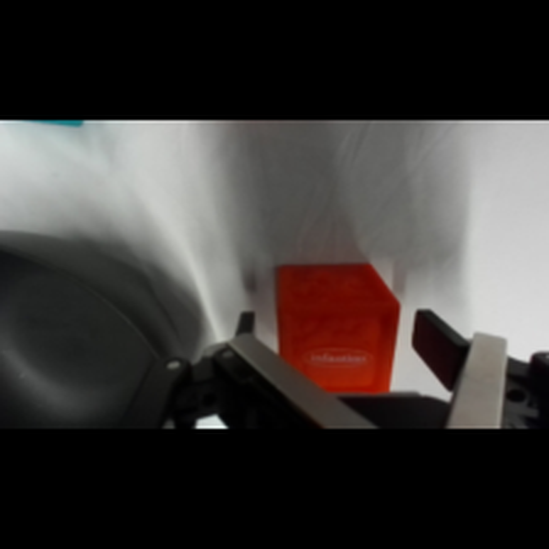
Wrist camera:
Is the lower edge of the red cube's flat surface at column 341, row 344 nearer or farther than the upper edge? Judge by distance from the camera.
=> farther
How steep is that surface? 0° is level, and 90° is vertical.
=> 2°
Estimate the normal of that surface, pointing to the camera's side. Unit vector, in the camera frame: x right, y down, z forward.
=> x=0.02, y=0.33, z=-0.94
